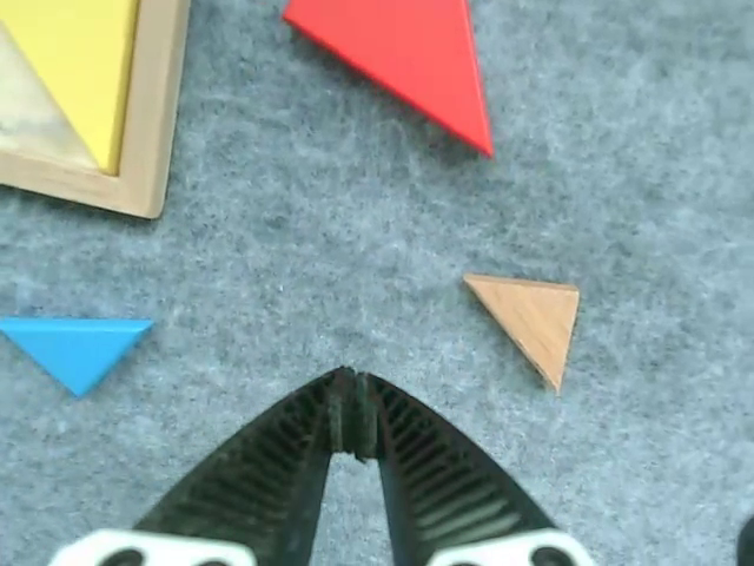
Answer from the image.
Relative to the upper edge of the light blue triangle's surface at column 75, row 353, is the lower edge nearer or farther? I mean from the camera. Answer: farther
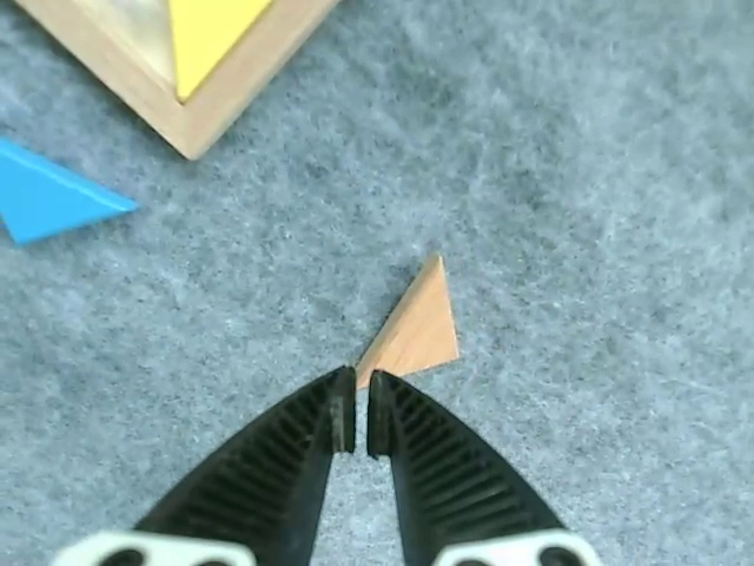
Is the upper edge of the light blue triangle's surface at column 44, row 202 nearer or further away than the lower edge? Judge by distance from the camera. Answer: nearer
